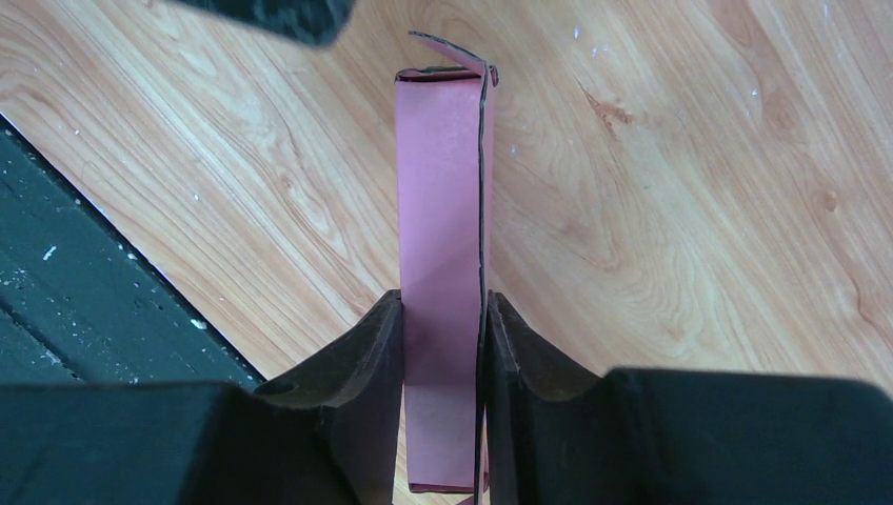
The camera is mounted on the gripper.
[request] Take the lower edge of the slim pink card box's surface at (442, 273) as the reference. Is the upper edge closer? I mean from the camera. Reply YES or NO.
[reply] YES
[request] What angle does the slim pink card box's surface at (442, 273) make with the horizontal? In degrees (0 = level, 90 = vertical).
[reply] 8 degrees
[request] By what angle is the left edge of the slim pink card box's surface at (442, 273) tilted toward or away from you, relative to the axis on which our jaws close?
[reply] 6 degrees away from me
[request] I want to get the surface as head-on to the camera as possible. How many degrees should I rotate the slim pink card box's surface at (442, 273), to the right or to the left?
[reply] turn it 7 degrees to the right
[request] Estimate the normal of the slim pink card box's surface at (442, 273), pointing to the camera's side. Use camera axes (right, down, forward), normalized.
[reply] (-0.10, 0.28, -0.96)
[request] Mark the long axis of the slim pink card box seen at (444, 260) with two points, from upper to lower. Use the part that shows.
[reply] (450, 33) and (437, 491)
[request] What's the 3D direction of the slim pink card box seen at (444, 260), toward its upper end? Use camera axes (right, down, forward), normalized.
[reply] (0.03, -0.96, -0.28)
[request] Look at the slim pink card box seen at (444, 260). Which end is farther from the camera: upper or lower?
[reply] the lower end
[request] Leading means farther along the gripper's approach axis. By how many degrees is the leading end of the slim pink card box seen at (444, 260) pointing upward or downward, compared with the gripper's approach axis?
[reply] 56 degrees upward
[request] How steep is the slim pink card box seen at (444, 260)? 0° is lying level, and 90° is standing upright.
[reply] 3 degrees
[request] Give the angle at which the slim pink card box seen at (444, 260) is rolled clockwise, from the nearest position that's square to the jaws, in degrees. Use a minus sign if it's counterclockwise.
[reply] 3
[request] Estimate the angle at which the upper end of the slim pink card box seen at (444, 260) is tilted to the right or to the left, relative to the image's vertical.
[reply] 2 degrees to the right
